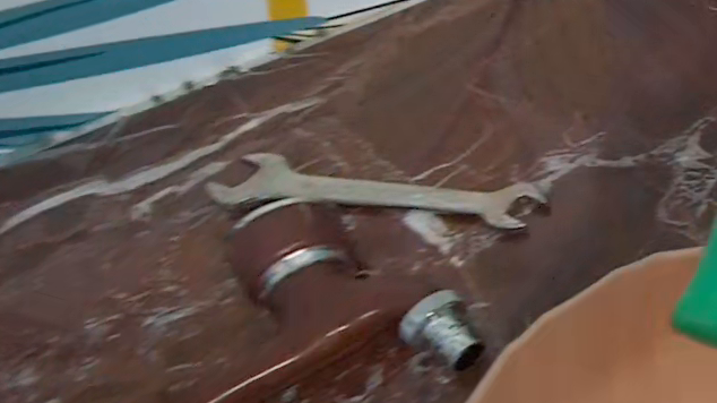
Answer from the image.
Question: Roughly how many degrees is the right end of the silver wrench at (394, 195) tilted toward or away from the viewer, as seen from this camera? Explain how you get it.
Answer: Ends: right (544, 212); left (210, 174)
Axis, left to right (right, down, forward): x=0.82, y=0.16, z=-0.54
Result: 32 deg toward.

